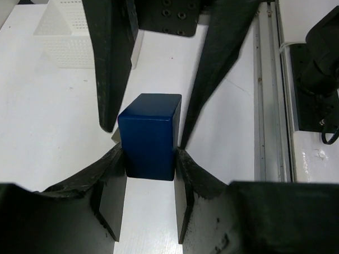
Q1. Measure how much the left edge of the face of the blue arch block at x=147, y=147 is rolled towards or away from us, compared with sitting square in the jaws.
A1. 13° away

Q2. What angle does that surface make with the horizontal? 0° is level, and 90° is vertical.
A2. 51°

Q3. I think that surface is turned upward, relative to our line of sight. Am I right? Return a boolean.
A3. false

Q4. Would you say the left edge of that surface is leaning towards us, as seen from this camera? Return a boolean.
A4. false

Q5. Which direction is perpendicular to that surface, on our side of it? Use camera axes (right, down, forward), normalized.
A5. x=-0.20, y=0.44, z=-0.88

